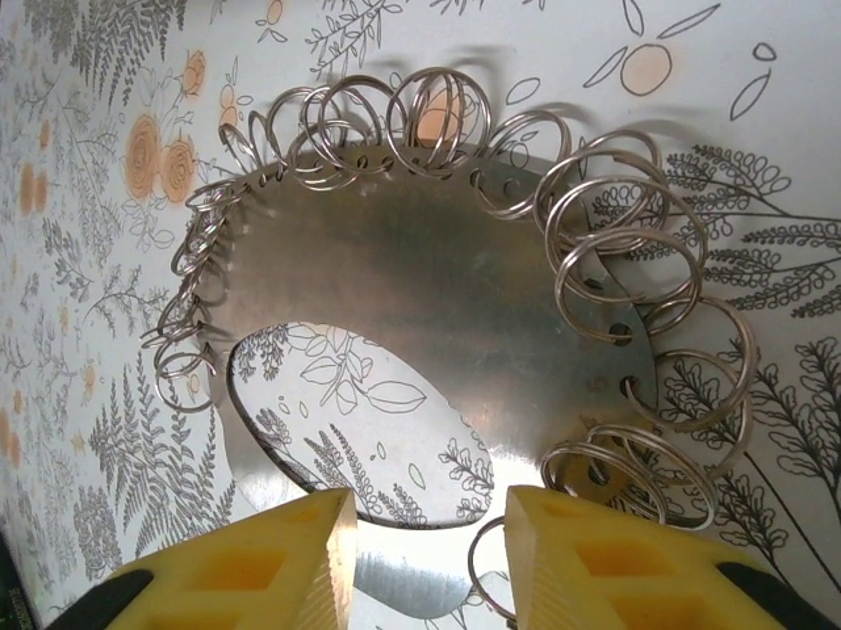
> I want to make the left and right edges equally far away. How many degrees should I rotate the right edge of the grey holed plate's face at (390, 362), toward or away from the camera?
Turn it 45° away from the camera.
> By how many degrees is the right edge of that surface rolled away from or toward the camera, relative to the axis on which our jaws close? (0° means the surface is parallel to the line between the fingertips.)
41° toward.
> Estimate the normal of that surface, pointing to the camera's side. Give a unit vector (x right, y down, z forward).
x=-0.66, y=0.02, z=-0.75
